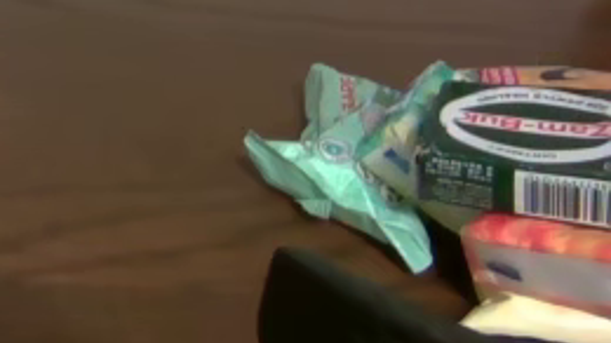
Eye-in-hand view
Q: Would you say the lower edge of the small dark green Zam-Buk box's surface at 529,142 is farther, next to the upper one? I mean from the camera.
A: no
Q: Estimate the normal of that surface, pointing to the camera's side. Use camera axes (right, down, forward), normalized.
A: (-0.01, -0.83, -0.56)
